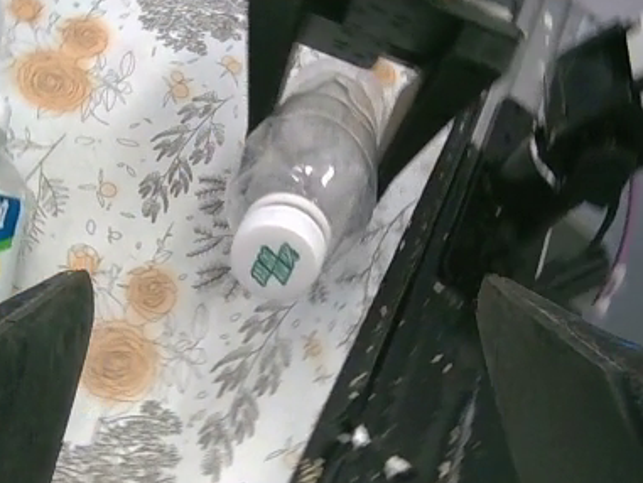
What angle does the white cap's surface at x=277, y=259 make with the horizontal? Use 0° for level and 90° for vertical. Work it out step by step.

Normal (right, down, forward): x=-0.16, y=0.50, z=-0.85
Up: x=0.43, y=-0.40, z=-0.81
Result: 65 deg.

